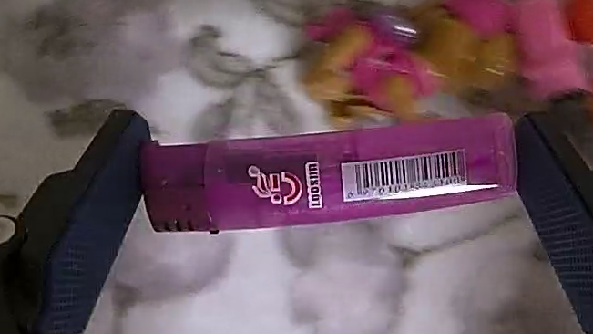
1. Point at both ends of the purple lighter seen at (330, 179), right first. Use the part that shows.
(516, 152) and (142, 191)
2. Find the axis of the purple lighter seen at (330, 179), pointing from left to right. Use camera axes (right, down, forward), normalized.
x=0.99, y=-0.10, z=-0.03
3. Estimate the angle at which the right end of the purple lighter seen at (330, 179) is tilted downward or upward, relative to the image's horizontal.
6° up
